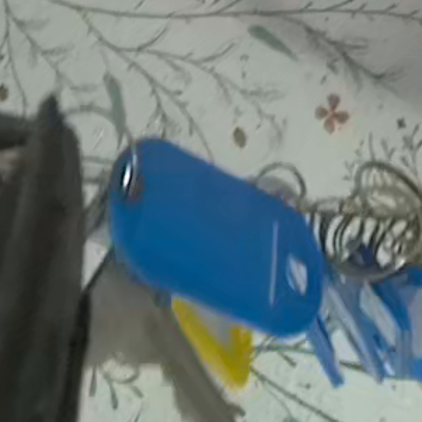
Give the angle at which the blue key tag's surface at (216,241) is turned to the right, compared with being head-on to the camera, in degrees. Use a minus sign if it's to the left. 42
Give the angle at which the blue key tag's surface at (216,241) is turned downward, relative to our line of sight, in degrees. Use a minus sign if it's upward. -9
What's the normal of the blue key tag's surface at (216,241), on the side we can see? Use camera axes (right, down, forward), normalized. x=0.66, y=-0.13, z=-0.74
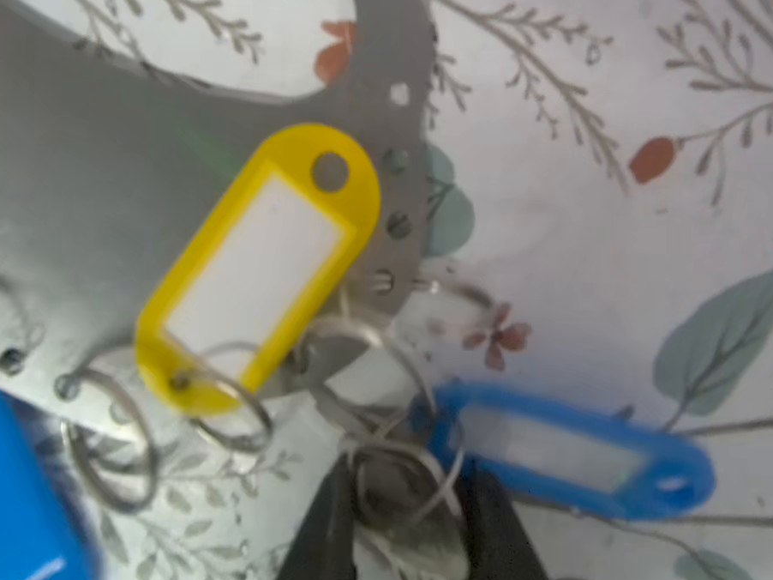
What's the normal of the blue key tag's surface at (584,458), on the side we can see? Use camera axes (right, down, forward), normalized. x=-0.04, y=0.24, z=-0.97
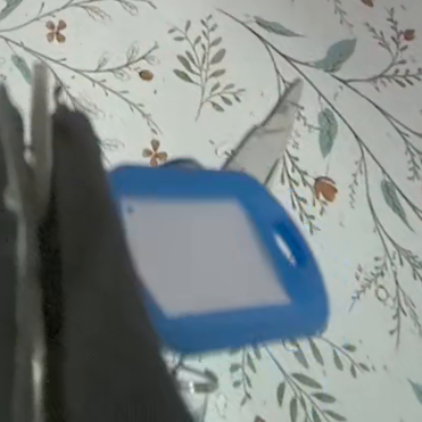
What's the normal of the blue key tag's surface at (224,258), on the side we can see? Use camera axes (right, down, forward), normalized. x=0.50, y=-0.51, z=-0.70
